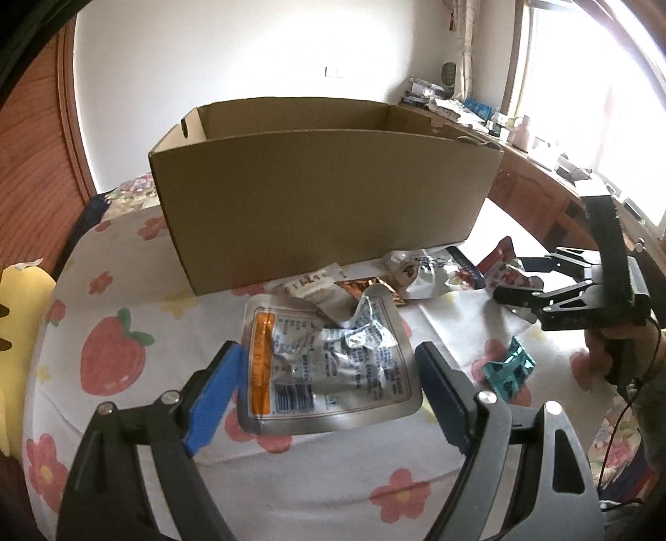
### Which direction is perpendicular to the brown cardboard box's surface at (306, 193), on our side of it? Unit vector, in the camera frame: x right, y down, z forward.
x=0.35, y=0.70, z=-0.62

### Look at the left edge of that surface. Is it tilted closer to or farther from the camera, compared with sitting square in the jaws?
Closer to the camera

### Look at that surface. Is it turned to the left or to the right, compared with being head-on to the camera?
To the right

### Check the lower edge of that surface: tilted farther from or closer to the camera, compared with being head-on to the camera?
Farther from the camera

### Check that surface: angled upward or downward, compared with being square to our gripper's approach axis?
Downward

